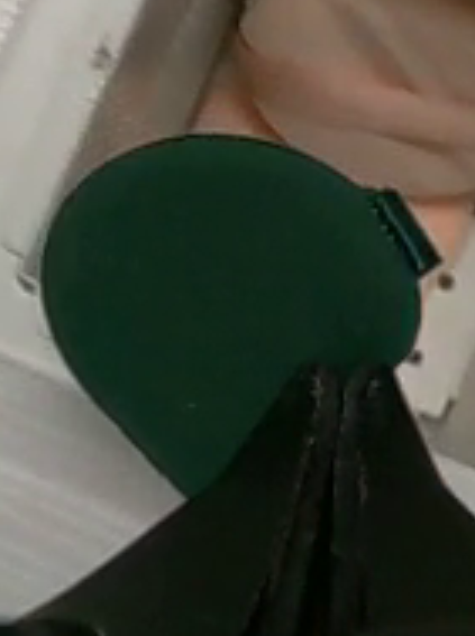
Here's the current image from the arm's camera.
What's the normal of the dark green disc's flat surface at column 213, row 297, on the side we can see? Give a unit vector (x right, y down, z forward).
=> [-0.30, 0.34, -0.89]
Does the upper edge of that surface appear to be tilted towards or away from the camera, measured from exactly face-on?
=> Towards
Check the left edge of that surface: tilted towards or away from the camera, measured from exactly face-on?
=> Away
